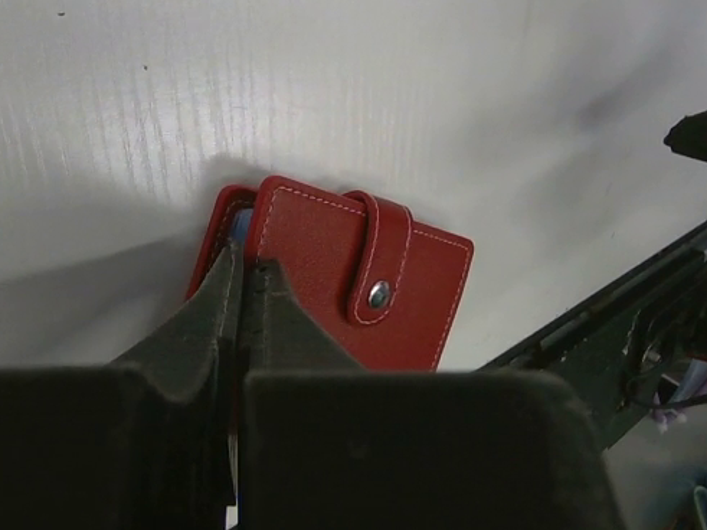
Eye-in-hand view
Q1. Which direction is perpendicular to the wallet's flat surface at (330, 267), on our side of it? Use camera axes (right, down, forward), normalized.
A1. (0.64, 0.34, -0.69)

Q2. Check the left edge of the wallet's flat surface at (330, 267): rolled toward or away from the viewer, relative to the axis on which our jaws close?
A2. Toward the viewer.

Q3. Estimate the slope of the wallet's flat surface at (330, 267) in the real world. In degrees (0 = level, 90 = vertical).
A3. 3 degrees.

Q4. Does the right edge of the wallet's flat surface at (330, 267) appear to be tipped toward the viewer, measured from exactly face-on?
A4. No.

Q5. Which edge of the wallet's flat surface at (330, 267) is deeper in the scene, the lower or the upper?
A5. The lower edge.

